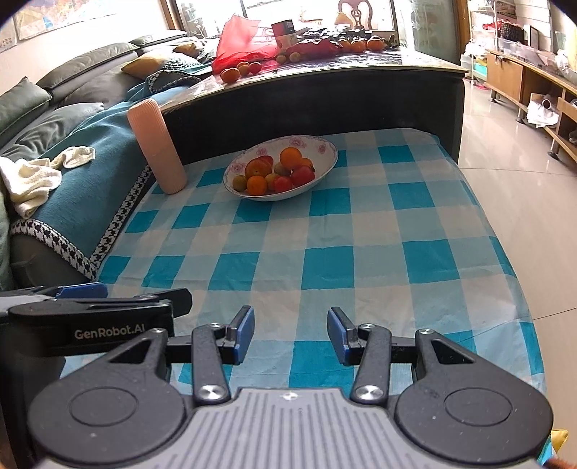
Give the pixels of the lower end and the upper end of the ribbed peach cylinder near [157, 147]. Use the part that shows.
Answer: [177, 192] and [140, 101]
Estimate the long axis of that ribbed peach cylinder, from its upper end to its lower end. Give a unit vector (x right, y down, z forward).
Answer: (0.14, 0.72, 0.68)
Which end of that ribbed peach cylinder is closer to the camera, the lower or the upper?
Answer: Upper
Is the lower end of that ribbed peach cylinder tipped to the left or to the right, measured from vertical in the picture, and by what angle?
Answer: Right by 22°
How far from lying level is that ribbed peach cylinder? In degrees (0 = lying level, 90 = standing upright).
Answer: 85°
